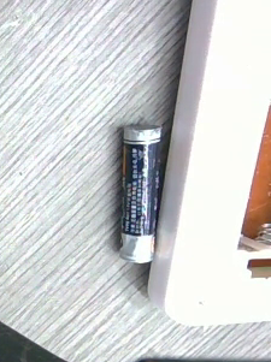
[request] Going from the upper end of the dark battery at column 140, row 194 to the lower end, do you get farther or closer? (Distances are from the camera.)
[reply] Farther
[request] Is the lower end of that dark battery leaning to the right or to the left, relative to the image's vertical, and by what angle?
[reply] Left by 1°
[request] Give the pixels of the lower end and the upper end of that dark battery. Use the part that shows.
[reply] column 139, row 262 and column 140, row 125
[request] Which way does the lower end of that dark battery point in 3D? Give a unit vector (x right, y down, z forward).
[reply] (0.01, 0.96, 0.29)
